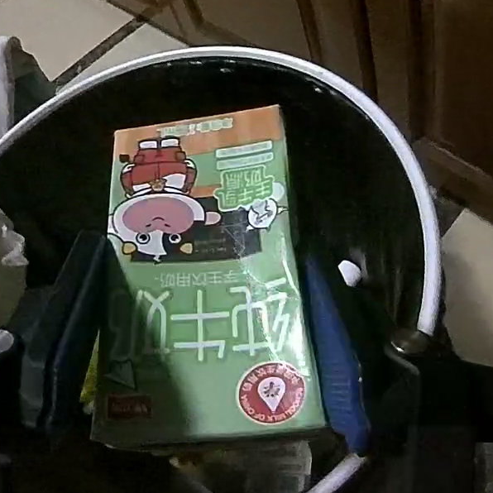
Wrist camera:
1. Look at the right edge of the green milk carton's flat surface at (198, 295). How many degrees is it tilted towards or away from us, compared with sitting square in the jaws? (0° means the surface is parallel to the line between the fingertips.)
towards by 11°
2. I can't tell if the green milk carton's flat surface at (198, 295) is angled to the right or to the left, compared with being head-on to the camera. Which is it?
left
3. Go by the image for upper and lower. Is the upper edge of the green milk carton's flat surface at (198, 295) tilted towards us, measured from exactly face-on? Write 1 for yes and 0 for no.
0
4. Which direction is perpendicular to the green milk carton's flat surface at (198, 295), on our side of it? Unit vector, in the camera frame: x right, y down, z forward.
[-0.10, -0.43, -0.90]
